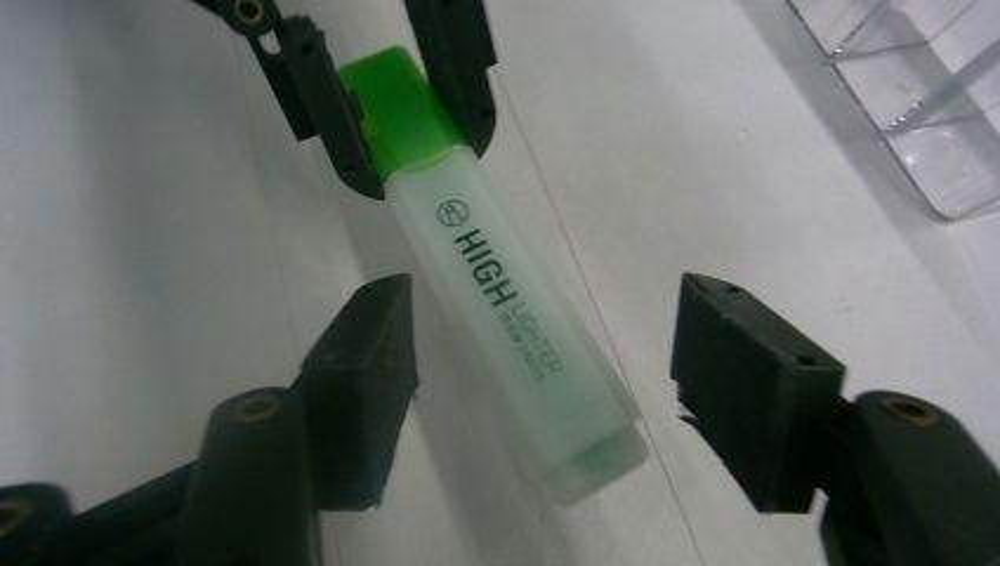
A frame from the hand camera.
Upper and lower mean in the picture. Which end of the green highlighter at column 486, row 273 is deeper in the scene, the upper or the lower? the upper end
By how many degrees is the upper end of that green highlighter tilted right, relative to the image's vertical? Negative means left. -29
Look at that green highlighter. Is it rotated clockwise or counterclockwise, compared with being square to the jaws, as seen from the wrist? counterclockwise
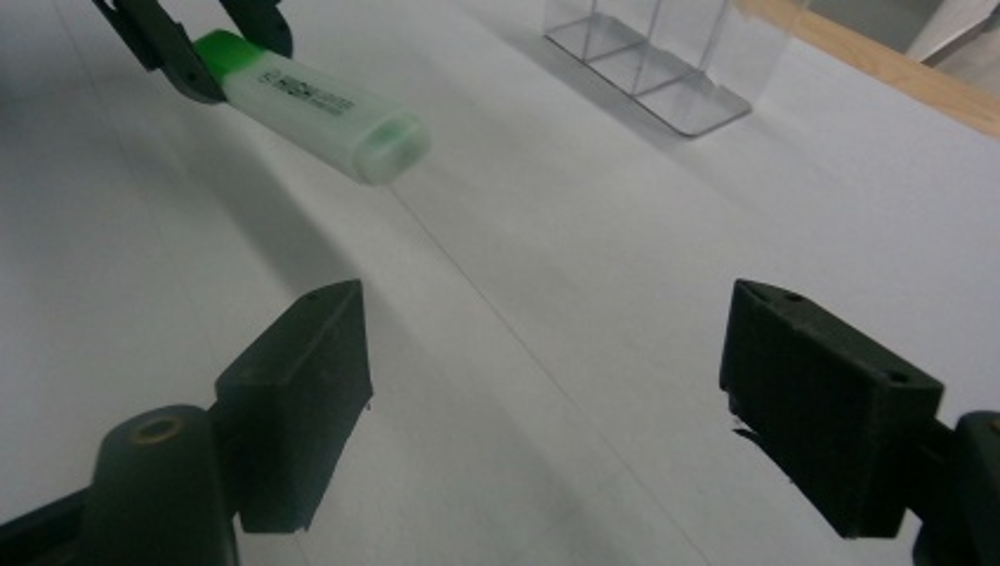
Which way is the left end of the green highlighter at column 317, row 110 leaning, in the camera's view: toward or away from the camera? away from the camera
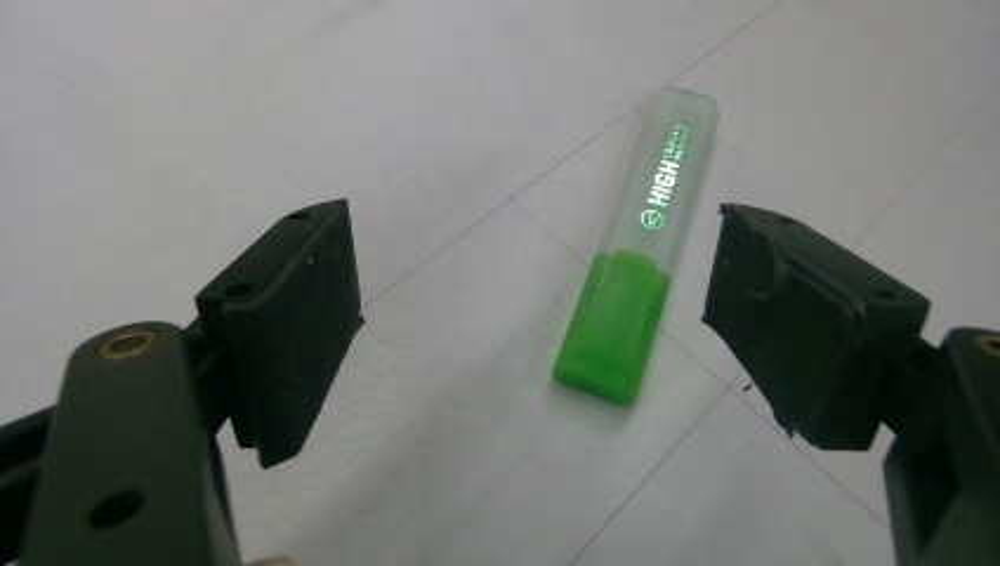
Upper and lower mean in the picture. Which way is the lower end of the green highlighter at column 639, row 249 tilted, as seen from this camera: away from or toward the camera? toward the camera
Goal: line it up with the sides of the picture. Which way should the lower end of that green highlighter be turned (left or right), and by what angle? turn it right by 17°
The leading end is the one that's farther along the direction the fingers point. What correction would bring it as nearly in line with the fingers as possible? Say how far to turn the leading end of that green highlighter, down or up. turn it down by 43°
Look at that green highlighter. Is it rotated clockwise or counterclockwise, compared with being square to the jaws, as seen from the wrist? clockwise
